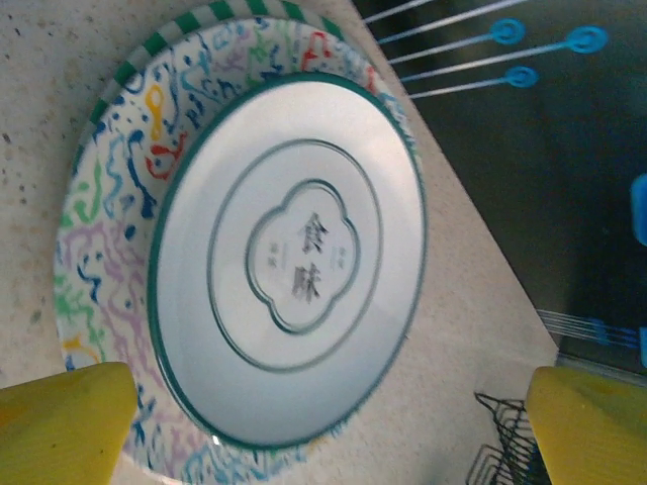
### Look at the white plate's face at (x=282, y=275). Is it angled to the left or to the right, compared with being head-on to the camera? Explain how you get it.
Normal (right, down, forward): [0.71, 0.16, -0.68]
Result: To the right.

